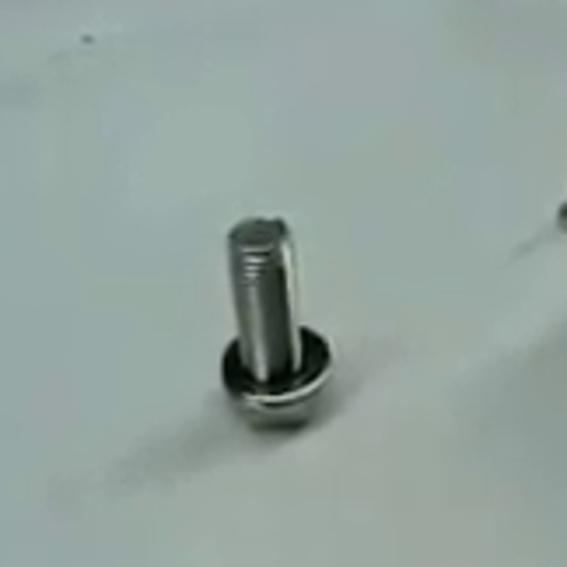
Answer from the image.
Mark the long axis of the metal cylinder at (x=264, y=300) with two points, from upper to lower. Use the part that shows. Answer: (x=257, y=218) and (x=272, y=382)
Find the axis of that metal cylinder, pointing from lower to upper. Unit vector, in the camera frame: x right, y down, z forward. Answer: (-0.06, -0.82, -0.57)
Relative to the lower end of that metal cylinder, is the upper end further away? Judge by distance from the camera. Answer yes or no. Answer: no
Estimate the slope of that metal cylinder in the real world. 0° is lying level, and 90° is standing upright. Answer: 86°
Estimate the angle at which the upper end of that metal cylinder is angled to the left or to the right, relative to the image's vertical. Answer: left by 5°
